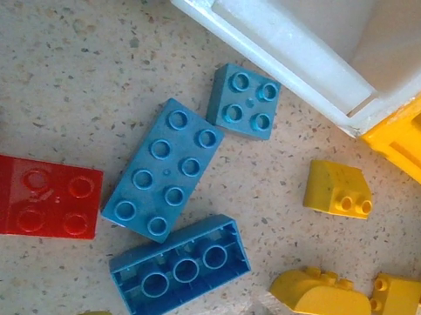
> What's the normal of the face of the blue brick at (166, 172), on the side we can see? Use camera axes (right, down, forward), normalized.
(0.29, -0.01, -0.96)
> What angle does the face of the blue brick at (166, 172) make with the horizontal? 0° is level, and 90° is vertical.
1 degree
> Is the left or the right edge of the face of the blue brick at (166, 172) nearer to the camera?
left
